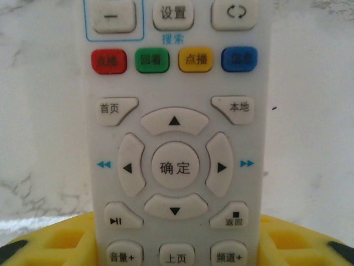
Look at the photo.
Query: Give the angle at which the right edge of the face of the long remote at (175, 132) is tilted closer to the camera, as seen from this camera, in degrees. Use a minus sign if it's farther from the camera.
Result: 0
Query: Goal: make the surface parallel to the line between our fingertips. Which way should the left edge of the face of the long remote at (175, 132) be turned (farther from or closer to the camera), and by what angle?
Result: turn it 1° farther from the camera
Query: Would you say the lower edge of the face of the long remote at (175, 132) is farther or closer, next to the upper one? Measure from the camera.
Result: farther
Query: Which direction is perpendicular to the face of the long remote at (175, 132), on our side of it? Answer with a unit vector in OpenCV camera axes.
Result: x=0.01, y=0.16, z=-0.99
